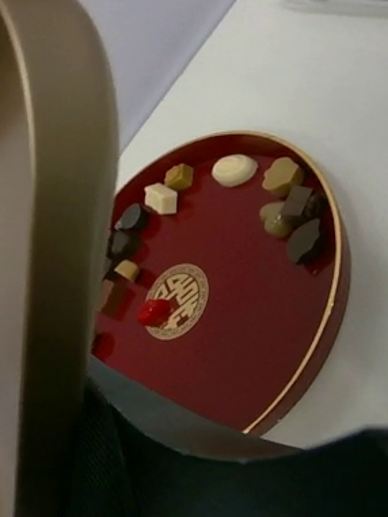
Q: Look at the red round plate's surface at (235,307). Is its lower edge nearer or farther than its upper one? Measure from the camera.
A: nearer
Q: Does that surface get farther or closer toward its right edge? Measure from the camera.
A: closer
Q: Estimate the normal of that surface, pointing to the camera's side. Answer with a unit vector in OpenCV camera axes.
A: x=-0.65, y=-0.39, z=-0.65
